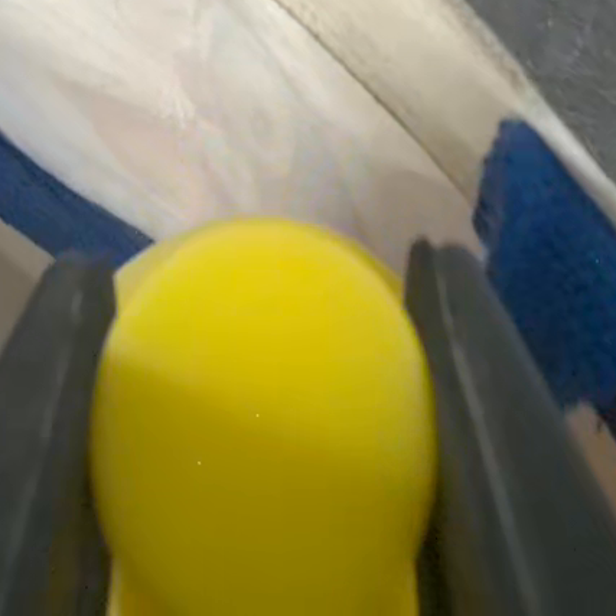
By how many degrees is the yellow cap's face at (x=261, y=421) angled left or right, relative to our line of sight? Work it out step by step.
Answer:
Normal (right, down, forward): [0.08, -0.20, -0.98]
Result: right by 2 deg
